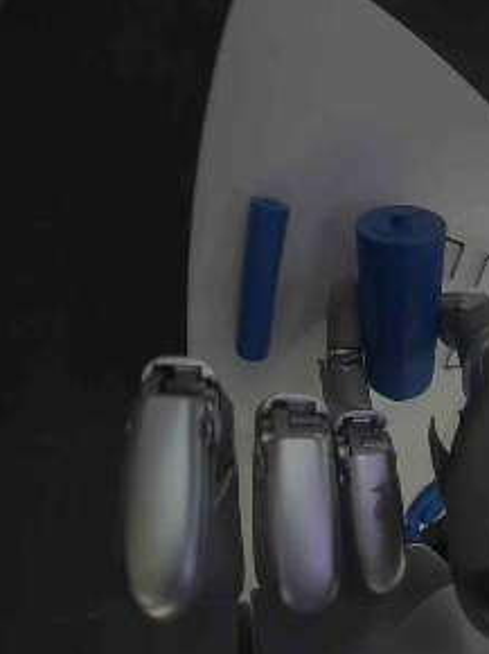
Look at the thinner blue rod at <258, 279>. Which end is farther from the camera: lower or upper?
Lower.

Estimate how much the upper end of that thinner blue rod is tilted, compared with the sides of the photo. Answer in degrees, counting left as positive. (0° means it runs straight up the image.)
-7

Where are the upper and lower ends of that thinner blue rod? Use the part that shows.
<270, 199> and <251, 360>

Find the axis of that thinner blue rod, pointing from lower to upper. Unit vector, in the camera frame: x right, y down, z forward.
x=0.08, y=-0.89, z=-0.44

